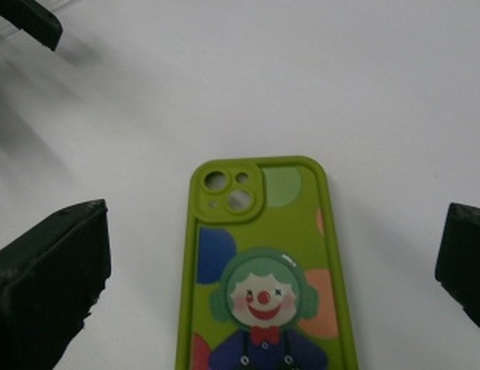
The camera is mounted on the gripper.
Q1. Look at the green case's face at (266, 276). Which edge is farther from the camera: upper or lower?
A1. the upper edge

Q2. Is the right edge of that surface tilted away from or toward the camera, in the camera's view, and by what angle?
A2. 0 deg

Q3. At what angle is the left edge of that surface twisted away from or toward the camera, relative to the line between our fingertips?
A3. 5 deg away from the camera

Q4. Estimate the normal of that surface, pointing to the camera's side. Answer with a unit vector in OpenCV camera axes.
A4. [-0.07, -0.53, -0.85]

